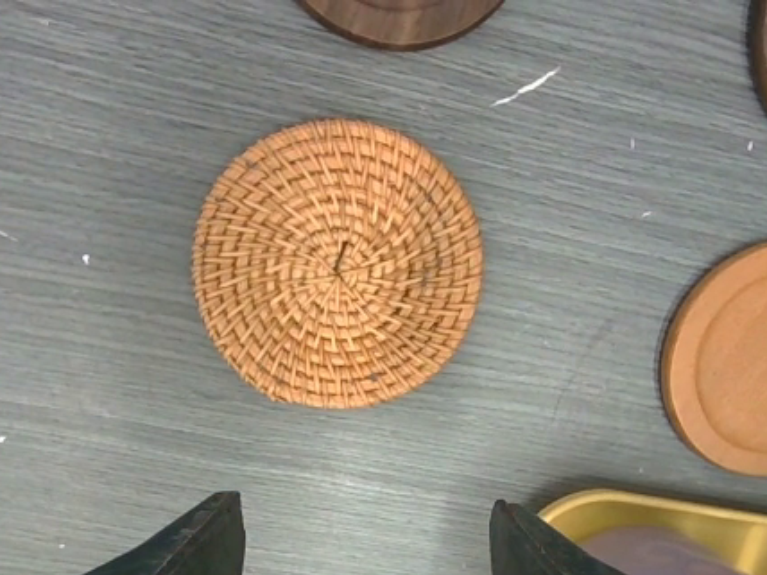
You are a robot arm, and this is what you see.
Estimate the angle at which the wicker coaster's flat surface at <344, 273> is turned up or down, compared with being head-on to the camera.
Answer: 3° down.
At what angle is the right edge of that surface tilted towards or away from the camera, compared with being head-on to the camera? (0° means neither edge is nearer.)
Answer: 1° away.
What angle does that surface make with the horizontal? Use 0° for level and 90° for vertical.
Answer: 1°.
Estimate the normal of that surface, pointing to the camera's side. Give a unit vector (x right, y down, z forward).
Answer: x=0.07, y=0.07, z=-1.00
